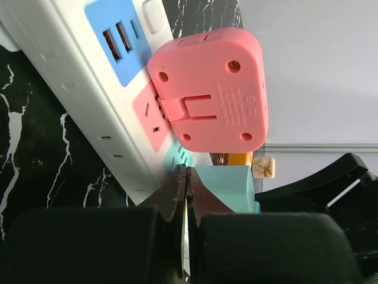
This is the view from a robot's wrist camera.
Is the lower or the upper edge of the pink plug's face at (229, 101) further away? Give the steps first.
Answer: Normal (right, down, forward): x=-0.33, y=0.66, z=-0.68
Result: Lower.
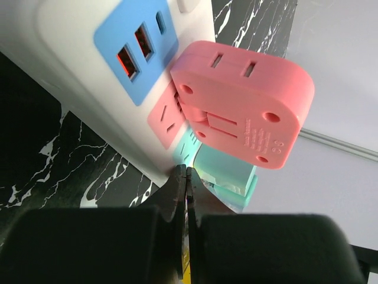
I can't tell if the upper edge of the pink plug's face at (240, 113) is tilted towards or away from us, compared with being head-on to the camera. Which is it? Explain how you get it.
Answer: Normal (right, down, forward): x=-0.49, y=0.82, z=-0.31
Result: Towards.
